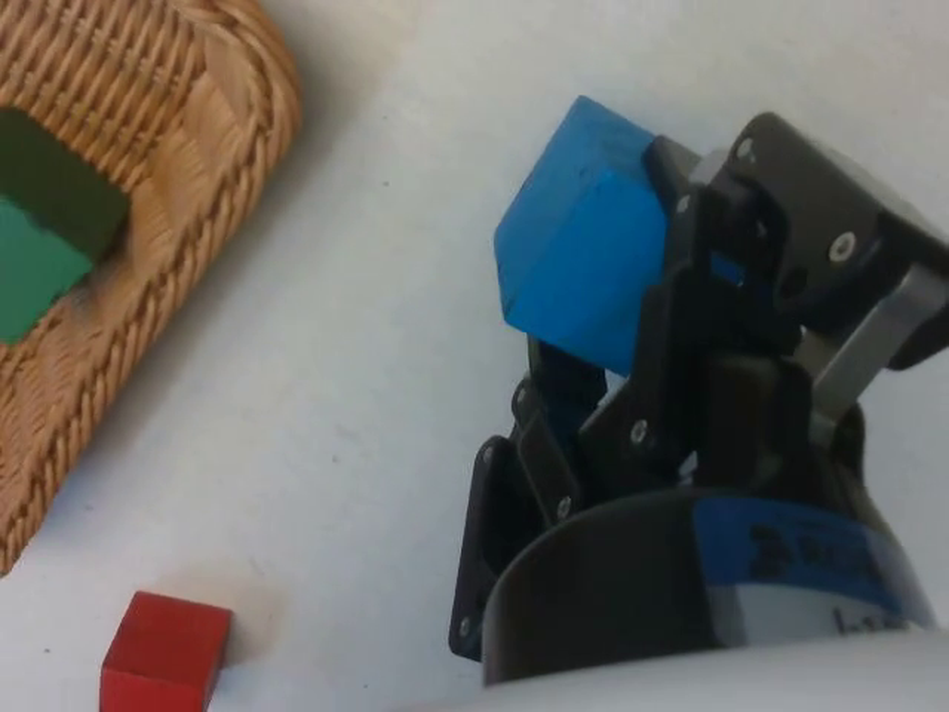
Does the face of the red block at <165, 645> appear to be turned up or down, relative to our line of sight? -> up
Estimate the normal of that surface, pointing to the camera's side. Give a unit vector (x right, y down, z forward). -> x=0.28, y=-0.80, z=-0.52
